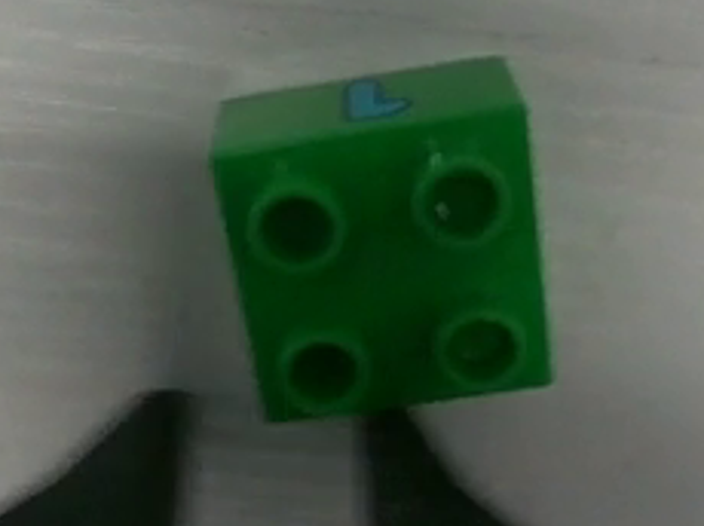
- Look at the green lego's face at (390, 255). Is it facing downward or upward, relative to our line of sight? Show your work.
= Normal (right, down, forward): [0.00, 0.37, -0.93]
Result: Down.
